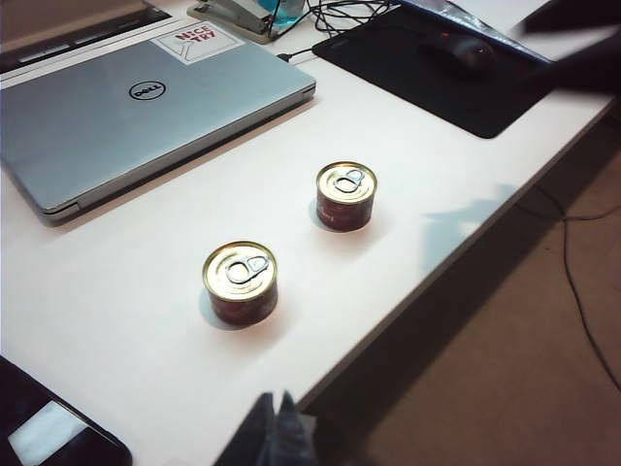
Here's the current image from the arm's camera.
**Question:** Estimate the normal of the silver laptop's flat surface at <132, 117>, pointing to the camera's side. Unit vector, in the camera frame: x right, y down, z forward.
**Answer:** (0.01, -0.66, -0.75)

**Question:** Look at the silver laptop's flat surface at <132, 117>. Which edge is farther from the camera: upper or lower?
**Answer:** upper

